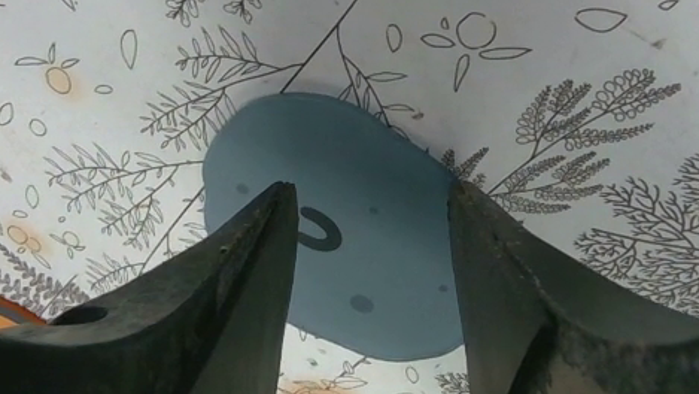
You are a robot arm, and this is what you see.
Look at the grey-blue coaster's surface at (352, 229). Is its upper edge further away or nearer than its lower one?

Nearer.

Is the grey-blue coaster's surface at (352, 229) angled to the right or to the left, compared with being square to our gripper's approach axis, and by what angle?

Left by 18 degrees.

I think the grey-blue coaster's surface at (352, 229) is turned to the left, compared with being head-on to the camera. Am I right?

Yes.

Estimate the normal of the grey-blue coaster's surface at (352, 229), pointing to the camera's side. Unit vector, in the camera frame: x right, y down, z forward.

x=-0.33, y=0.61, z=-0.72

